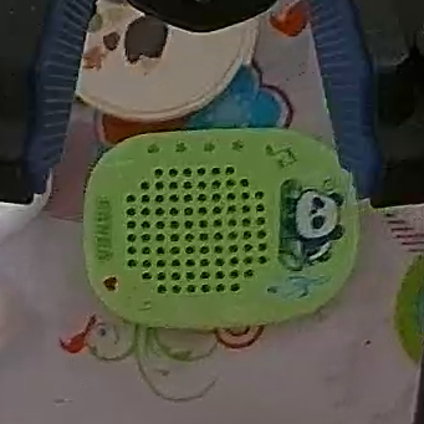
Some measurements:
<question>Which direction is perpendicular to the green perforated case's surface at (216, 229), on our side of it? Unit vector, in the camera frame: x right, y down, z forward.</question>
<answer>(0.02, 0.00, -1.00)</answer>
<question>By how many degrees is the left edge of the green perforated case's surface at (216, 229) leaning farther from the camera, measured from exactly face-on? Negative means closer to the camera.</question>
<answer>-1</answer>
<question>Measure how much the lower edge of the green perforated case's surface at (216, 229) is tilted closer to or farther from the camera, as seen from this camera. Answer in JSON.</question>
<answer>{"direction": "farther", "degrees": 2}</answer>
